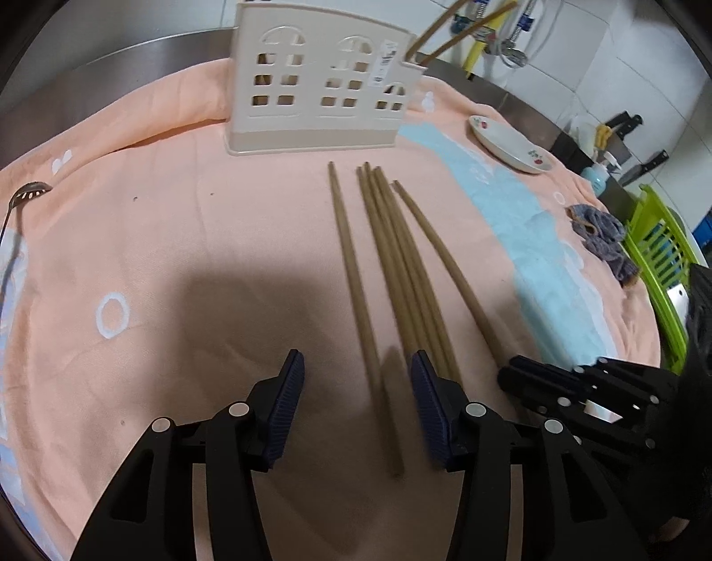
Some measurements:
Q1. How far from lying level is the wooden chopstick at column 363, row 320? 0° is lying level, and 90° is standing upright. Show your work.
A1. Ends: upper column 330, row 162; lower column 396, row 476
Axis, lower to upper (right, down, forward): (-0.18, -0.82, 0.54)
Up: (0.26, -0.57, -0.78)
Result: 0 deg.

